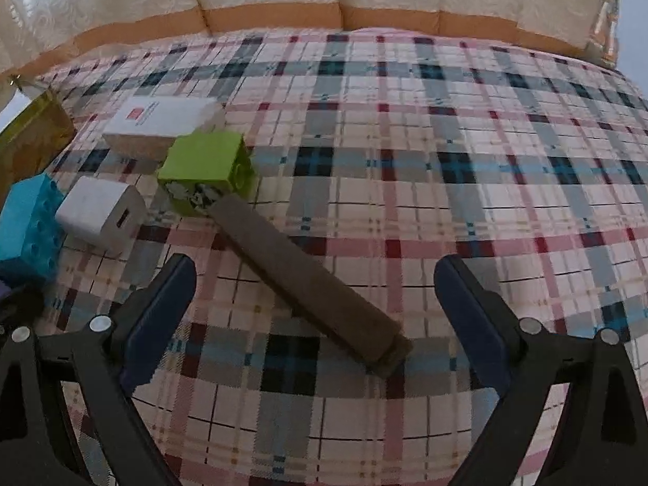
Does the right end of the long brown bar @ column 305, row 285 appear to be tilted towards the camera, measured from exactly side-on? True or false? true
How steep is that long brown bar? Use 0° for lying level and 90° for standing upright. 1 degree
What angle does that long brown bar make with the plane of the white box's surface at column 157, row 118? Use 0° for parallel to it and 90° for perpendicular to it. 1 degree
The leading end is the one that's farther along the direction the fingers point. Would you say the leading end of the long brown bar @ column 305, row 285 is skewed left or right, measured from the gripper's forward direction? left
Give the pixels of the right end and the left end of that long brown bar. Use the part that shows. column 401, row 362 and column 215, row 200
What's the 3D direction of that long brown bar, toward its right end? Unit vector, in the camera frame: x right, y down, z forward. (0.73, 0.59, -0.34)
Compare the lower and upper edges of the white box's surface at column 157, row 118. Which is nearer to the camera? the lower edge
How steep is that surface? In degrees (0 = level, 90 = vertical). 3 degrees
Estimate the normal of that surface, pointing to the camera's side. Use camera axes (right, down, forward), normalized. (-0.04, -0.44, -0.90)
